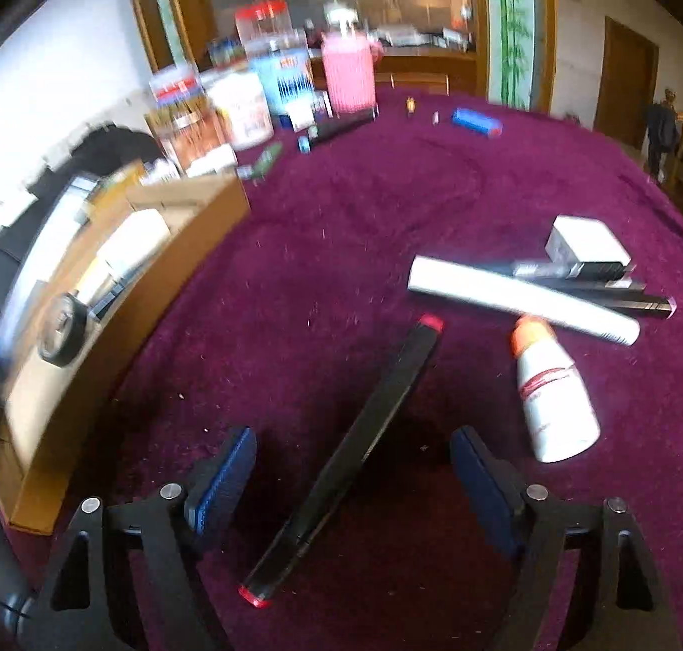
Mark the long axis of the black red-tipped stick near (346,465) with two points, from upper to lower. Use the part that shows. (434,317) and (248,602)
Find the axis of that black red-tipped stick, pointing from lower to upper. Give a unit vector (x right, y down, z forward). x=0.54, y=-0.70, z=0.47
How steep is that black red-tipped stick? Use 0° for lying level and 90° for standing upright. 2 degrees
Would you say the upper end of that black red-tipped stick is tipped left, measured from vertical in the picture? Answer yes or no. no
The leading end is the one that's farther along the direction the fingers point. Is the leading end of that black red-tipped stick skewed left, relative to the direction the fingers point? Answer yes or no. no
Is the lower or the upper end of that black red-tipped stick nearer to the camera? lower
